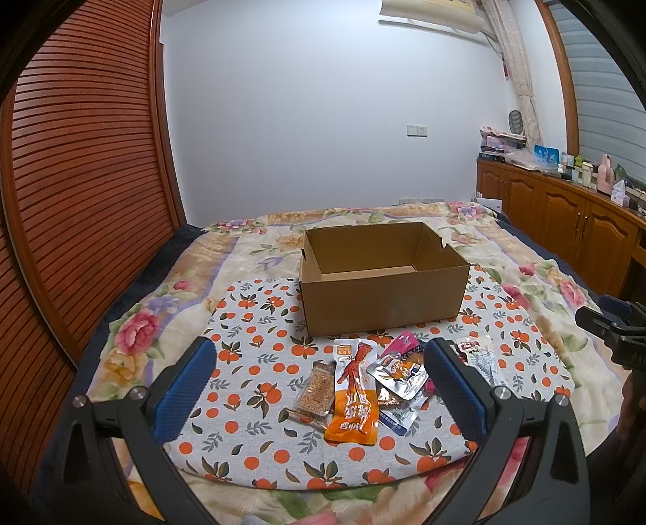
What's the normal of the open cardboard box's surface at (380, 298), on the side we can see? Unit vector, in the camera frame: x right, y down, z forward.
(0.05, 0.50, -0.86)
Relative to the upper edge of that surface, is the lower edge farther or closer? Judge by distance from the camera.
Farther
